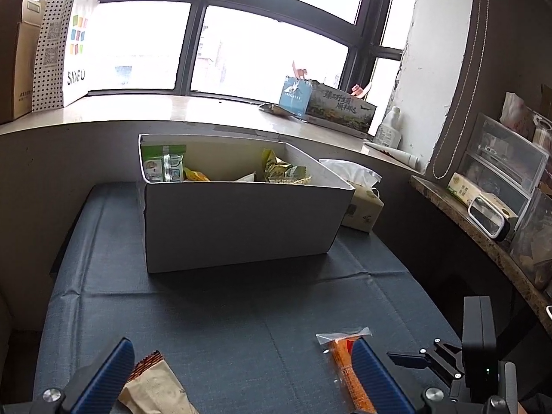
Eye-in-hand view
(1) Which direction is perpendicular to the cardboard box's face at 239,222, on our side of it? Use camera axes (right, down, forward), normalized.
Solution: [0.46, 0.50, -0.73]
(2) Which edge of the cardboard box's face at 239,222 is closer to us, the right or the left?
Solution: the left edge
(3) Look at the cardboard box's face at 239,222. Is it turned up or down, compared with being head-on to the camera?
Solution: down
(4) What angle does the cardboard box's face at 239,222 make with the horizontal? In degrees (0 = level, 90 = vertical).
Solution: 90 deg
